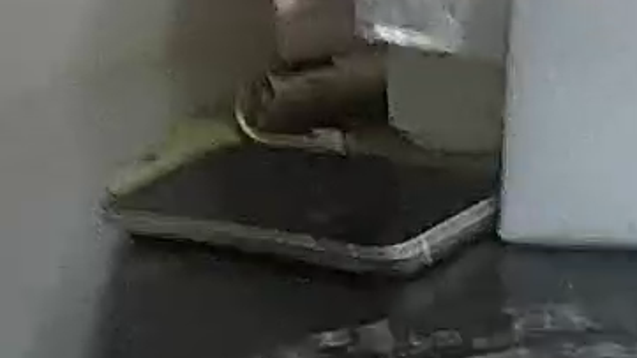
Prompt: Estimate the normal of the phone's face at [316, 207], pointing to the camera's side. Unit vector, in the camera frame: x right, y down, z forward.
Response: x=-0.15, y=-0.92, z=-0.36

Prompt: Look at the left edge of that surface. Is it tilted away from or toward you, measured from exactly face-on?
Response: Away

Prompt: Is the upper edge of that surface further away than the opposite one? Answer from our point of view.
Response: Yep

